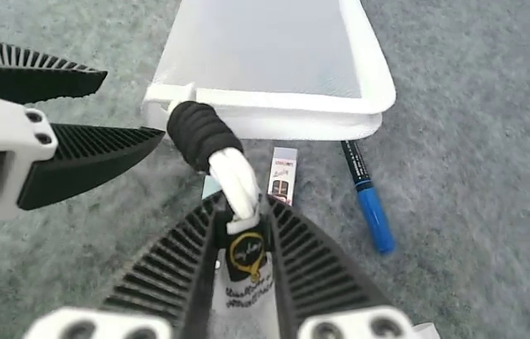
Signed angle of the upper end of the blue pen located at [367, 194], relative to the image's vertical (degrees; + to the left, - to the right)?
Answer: 19
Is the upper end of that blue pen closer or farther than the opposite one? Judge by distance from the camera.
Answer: Farther.
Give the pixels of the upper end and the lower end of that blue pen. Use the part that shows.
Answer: [347, 139] and [387, 253]
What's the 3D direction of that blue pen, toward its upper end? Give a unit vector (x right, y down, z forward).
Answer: x=-0.22, y=-0.91, z=0.35
